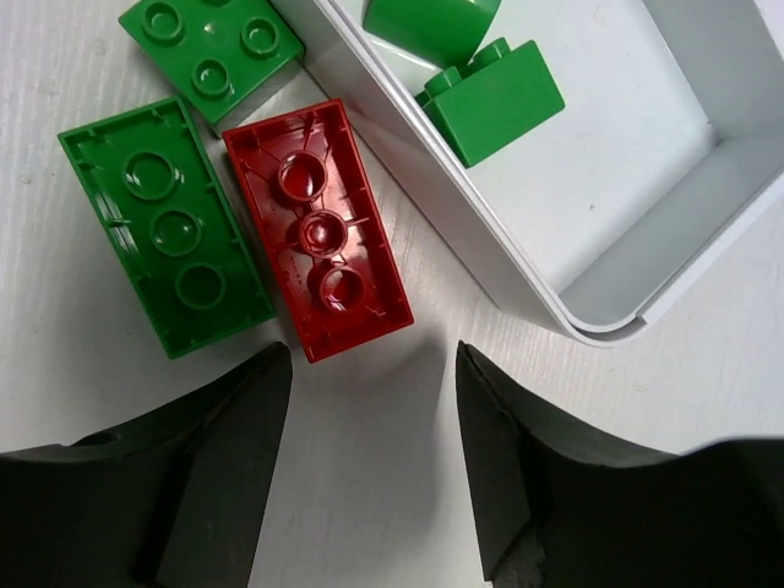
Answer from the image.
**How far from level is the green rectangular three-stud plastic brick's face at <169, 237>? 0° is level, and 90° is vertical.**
2°

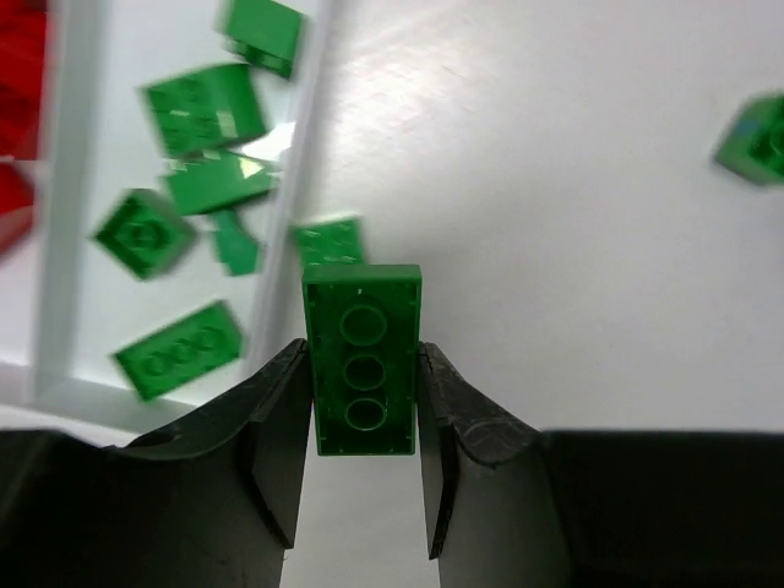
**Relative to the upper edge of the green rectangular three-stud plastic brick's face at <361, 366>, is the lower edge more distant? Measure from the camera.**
Yes

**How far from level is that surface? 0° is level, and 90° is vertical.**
13°

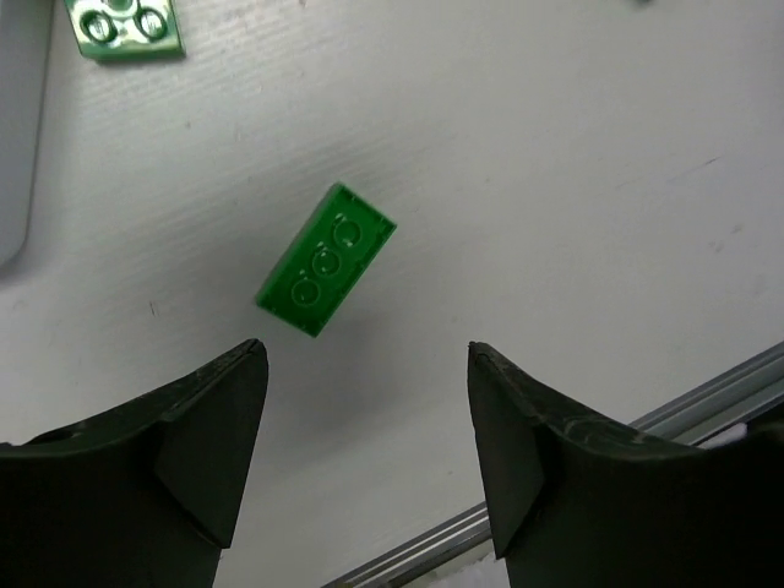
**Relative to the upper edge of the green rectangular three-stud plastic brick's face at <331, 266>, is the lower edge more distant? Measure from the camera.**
Yes

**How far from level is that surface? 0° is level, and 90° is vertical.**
1°

